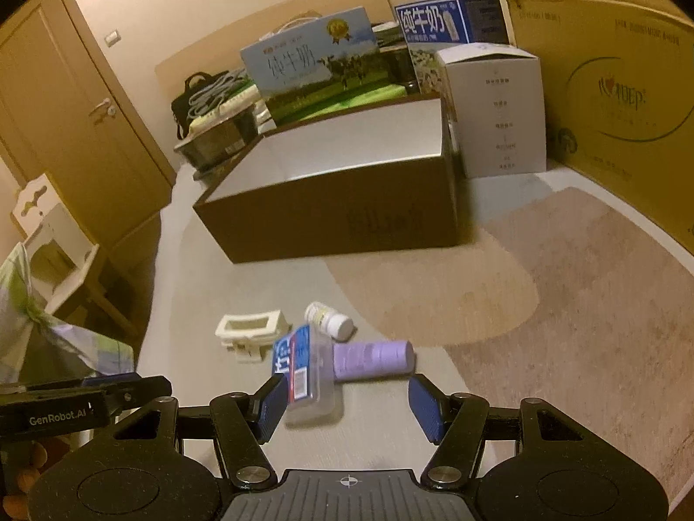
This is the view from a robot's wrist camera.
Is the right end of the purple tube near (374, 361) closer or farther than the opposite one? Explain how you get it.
Ends: right (416, 357); left (333, 364)
Axis, left to right (right, down, forward): [0.91, -0.19, -0.38]
Result: Closer
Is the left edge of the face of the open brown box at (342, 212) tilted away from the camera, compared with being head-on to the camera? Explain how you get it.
Normal (right, down, forward): [-0.23, 0.72, -0.66]
Result: Yes
